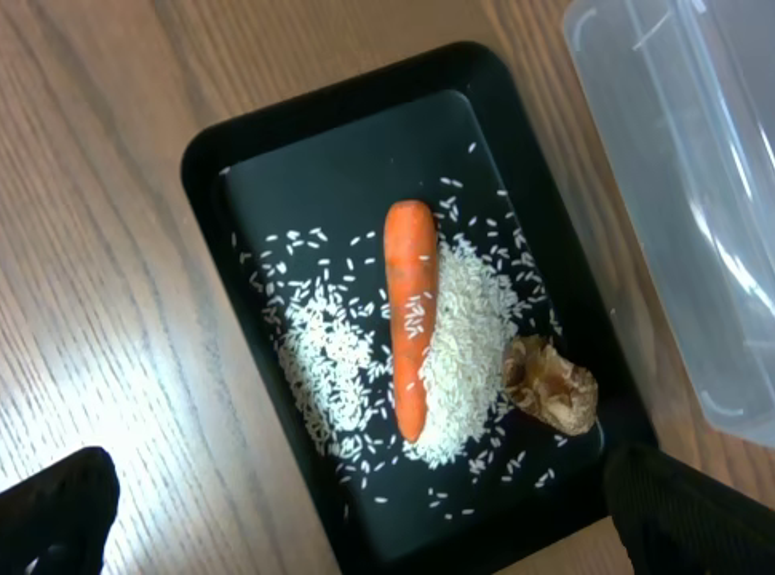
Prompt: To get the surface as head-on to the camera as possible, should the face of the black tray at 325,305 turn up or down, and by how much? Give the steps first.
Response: Normal (right, down, forward): x=0.17, y=-0.04, z=-0.98
Result: 0°

